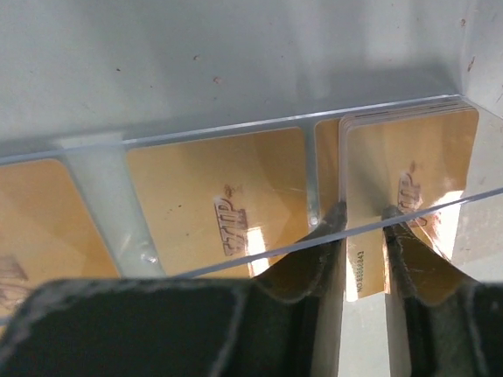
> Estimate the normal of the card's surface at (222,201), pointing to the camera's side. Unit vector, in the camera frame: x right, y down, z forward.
[0.12, 0.53, -0.84]
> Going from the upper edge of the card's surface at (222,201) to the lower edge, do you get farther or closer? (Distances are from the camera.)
farther
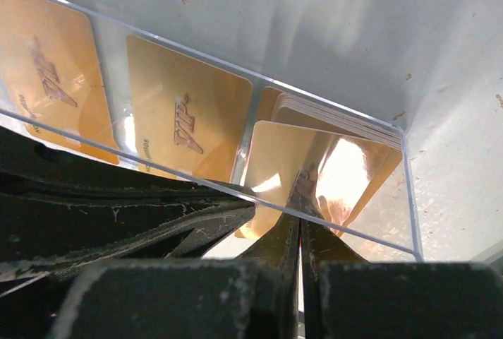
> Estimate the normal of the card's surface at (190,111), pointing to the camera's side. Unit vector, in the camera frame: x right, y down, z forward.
[-0.32, 0.56, -0.77]
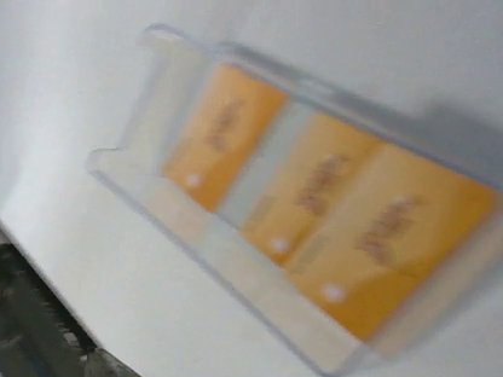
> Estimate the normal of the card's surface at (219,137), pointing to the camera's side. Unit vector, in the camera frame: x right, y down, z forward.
[-0.55, -0.08, -0.83]
